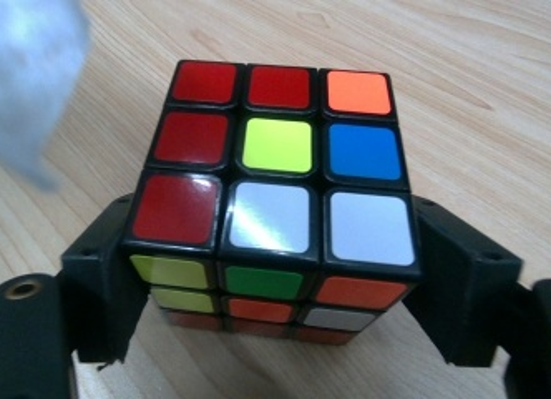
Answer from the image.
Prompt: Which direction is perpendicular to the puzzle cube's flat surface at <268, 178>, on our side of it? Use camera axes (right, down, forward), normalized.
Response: x=0.05, y=-0.52, z=-0.85

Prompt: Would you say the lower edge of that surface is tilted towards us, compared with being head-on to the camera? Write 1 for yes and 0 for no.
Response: 1

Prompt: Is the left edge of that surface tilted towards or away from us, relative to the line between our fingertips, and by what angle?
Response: Away from us by 3°.

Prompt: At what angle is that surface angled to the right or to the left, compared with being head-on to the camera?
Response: To the right by 2°.

